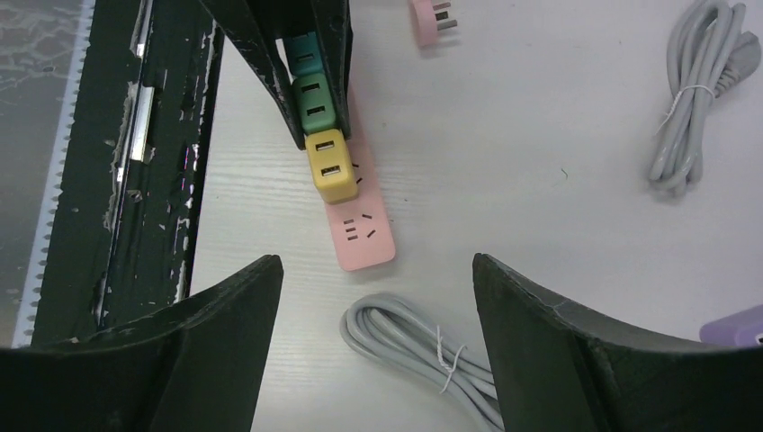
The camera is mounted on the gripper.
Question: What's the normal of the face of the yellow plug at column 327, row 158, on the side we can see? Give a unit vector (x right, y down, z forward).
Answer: x=-0.01, y=-0.18, z=-0.98

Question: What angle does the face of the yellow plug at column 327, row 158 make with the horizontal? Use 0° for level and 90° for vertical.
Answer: 1 degree

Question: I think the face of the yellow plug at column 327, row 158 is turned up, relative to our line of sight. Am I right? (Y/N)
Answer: Y

